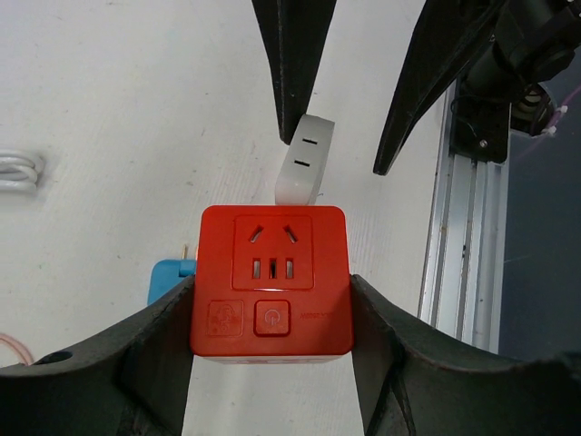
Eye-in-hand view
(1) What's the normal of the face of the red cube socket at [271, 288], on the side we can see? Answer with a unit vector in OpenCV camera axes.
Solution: x=0.02, y=-0.42, z=-0.91
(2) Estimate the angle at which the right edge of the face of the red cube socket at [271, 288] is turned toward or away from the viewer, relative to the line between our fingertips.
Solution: away from the viewer by 1 degree
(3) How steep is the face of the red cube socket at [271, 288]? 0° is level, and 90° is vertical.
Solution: 9 degrees
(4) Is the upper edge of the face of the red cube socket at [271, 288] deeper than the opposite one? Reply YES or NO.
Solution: YES
